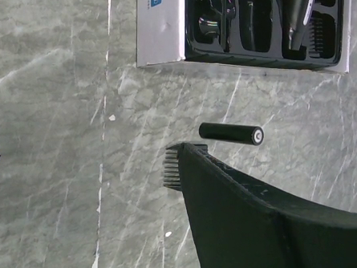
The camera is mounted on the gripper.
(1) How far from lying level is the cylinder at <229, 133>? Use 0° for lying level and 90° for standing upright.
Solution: 89 deg
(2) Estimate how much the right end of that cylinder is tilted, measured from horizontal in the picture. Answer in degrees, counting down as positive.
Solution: 7
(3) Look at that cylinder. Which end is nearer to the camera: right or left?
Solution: The right end
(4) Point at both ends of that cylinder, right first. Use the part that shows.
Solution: <263, 137> and <198, 129>
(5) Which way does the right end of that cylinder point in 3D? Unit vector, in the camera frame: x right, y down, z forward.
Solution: x=0.66, y=0.10, z=-0.75
